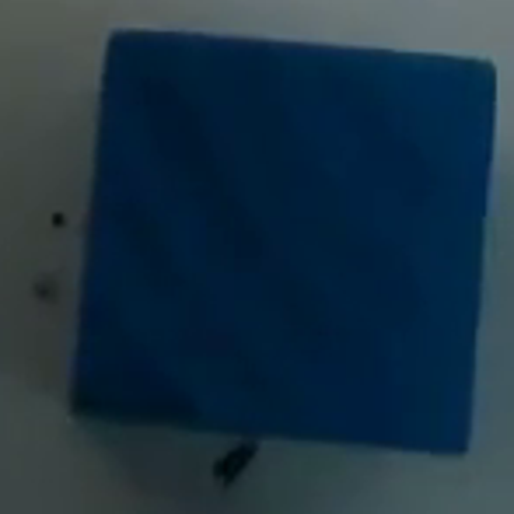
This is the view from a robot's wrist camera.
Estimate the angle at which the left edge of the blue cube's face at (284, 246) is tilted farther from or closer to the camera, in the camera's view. closer by 6°
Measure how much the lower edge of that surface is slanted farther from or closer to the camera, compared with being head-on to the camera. closer by 3°
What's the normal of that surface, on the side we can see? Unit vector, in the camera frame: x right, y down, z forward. x=0.08, y=-0.06, z=-0.99
